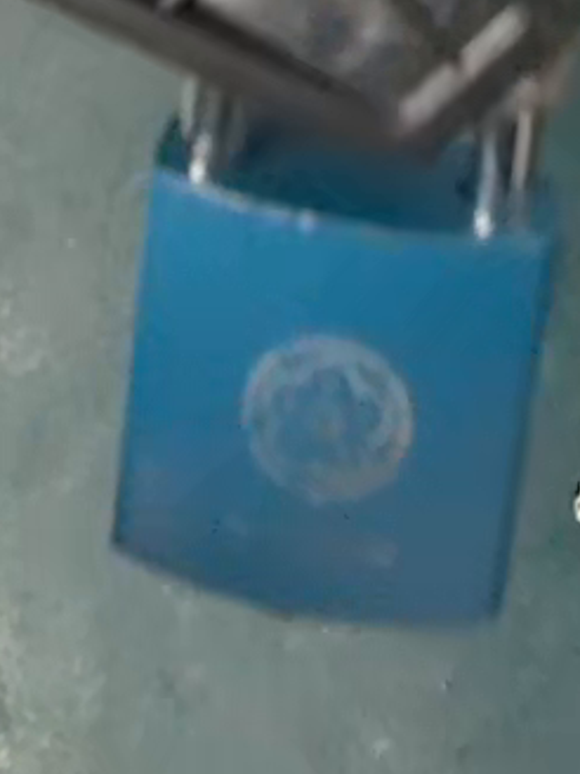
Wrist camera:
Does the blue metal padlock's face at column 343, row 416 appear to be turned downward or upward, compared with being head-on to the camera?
Downward.

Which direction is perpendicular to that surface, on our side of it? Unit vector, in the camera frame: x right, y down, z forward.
[-0.10, 0.55, -0.83]

